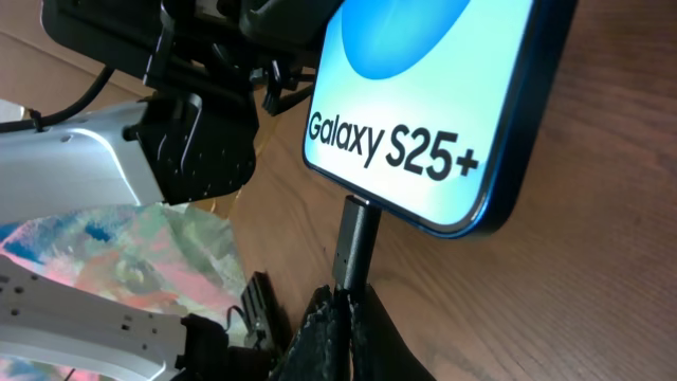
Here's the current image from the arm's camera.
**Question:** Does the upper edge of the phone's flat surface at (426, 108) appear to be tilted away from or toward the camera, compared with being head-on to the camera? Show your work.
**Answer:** Normal (right, down, forward): x=-0.83, y=-0.11, z=-0.54
Result: Away from the camera.

